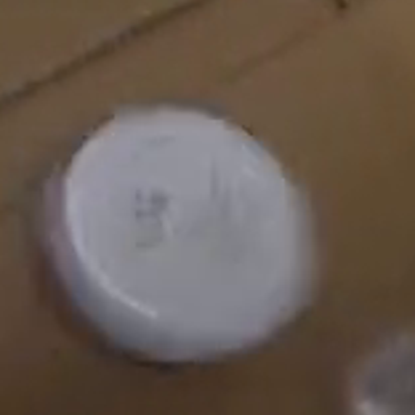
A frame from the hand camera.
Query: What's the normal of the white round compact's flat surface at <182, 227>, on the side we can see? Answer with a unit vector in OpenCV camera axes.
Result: x=0.04, y=-0.06, z=-1.00
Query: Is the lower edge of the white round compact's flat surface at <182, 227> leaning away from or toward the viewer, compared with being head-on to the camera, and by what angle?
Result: toward the viewer by 3°
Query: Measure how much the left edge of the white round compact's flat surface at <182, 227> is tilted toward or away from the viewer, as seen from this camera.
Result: toward the viewer by 1°
